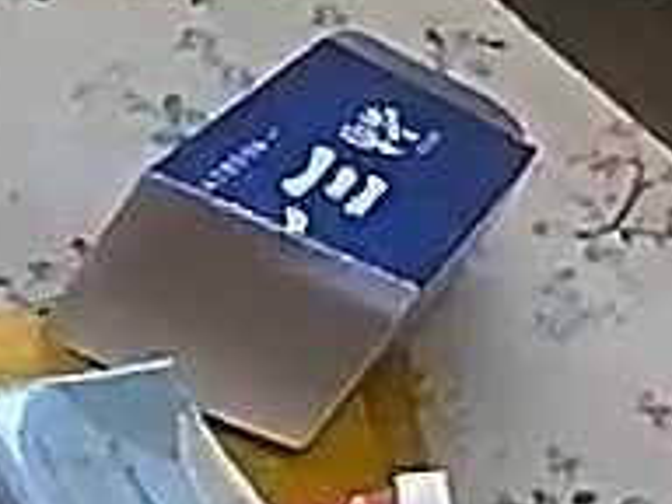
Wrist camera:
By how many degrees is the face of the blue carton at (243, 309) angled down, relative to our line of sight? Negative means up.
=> 16
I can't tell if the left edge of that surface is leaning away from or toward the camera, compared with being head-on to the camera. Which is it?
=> Away from the camera
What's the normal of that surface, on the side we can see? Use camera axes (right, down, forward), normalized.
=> x=-0.17, y=0.25, z=-0.95
